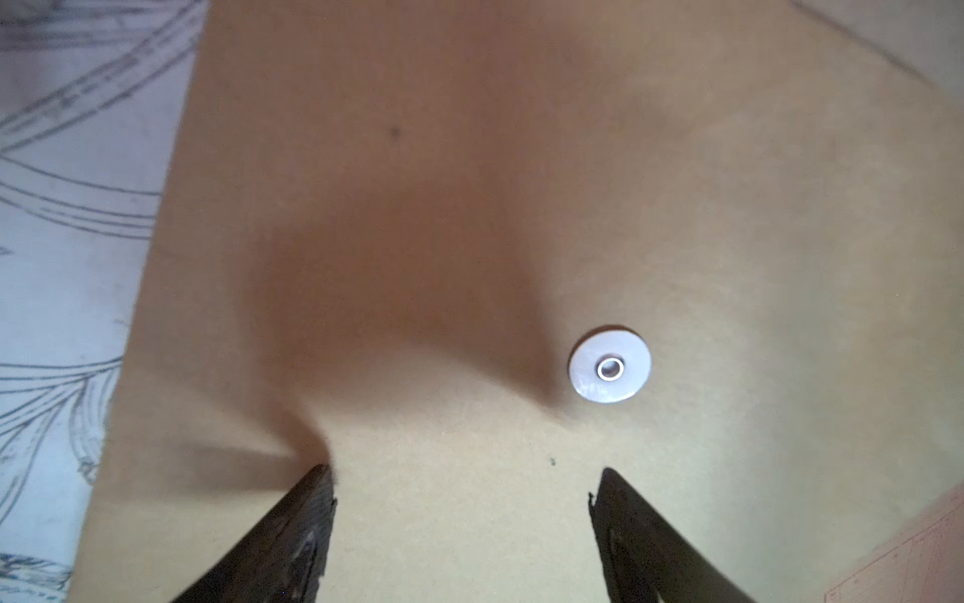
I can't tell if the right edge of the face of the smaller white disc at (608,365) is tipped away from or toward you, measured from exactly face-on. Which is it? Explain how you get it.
Normal (right, down, forward): (0.18, 0.39, -0.90)
Result: Away.
